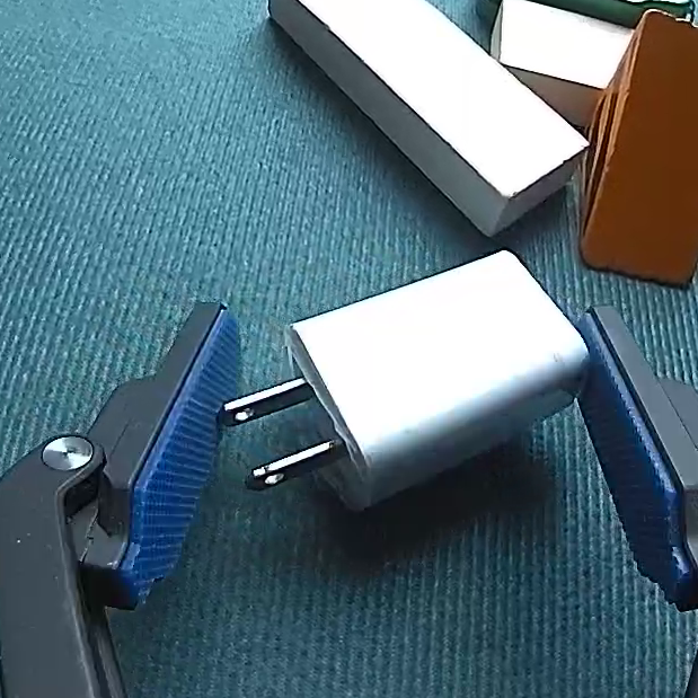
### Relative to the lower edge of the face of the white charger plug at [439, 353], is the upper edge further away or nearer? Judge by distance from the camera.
further away

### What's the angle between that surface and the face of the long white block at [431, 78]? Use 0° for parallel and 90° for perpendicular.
6 deg

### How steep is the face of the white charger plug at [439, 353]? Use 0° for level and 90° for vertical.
5 deg

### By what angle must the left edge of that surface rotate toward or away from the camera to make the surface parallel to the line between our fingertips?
turn it 4 deg away from the camera

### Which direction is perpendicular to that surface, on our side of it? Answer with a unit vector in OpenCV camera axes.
[0.03, -0.47, -0.88]

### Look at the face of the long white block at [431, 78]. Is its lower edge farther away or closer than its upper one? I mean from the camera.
closer

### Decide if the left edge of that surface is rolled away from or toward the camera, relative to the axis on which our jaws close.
toward the camera

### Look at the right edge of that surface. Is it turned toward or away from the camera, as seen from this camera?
away from the camera

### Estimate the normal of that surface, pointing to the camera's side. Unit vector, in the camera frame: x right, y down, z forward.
[0.09, -0.40, -0.91]

